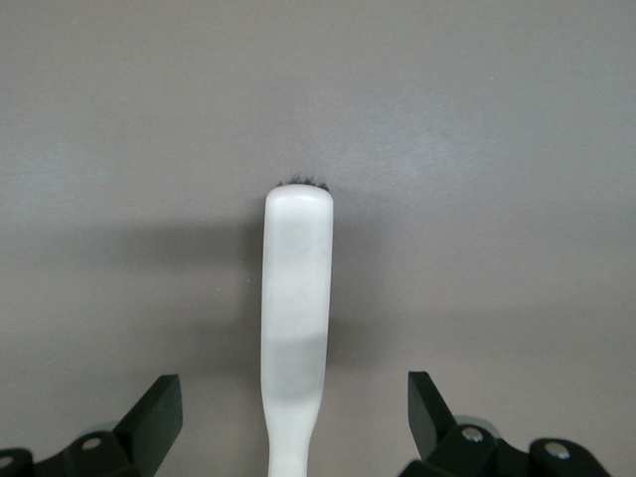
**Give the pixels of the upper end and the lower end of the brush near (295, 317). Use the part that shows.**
(302, 178) and (287, 476)

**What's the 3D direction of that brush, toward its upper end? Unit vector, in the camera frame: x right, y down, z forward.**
(0.06, -0.99, -0.09)

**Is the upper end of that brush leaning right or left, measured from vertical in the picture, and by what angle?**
Right by 3°

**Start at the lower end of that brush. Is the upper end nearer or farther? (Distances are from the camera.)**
Nearer

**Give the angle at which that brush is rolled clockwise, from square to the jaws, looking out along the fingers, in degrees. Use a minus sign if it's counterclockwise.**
4

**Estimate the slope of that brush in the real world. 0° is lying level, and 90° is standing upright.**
1°

